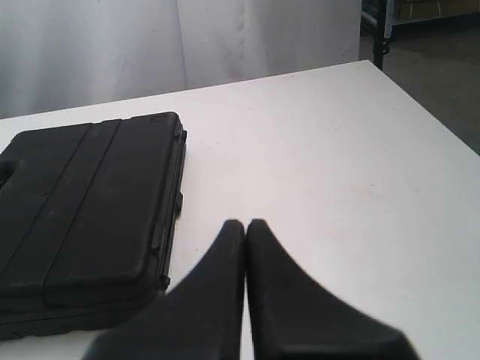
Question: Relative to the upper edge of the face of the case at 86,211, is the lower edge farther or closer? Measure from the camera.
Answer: Closer.

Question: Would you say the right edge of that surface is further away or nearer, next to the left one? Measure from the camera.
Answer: Nearer.

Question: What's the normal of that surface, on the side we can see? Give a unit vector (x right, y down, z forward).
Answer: (-0.11, -0.78, -0.61)

